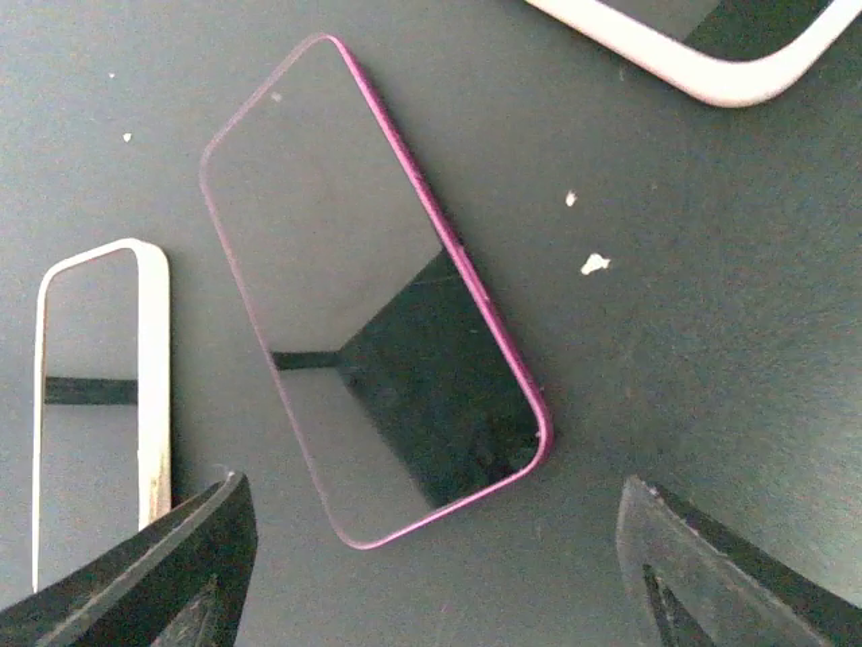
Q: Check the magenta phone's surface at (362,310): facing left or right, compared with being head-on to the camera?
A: Left
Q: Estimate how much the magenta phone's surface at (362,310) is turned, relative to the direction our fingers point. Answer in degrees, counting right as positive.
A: -31
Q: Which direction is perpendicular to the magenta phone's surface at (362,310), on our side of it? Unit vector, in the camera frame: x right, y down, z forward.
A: [-0.48, -0.07, -0.88]
